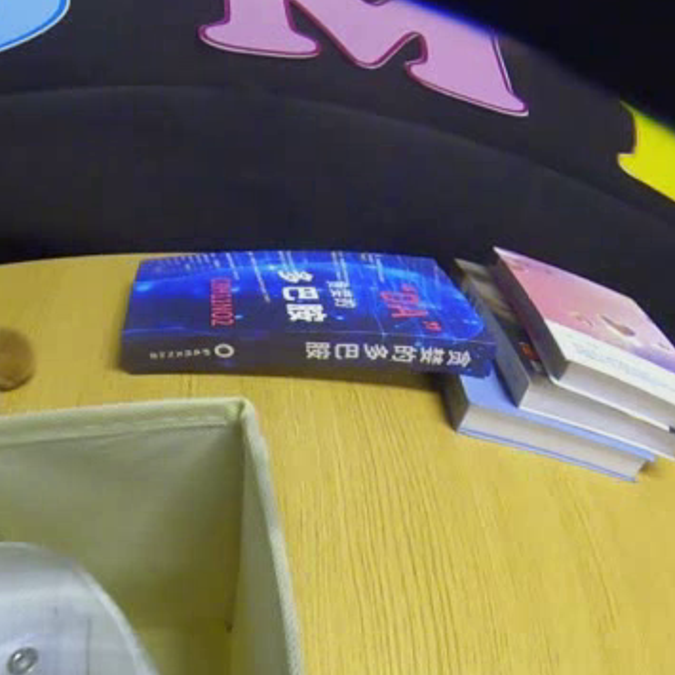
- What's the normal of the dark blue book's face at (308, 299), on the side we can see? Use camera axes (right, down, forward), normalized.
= [0.03, -0.84, -0.55]
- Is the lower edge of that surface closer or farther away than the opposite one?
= Closer
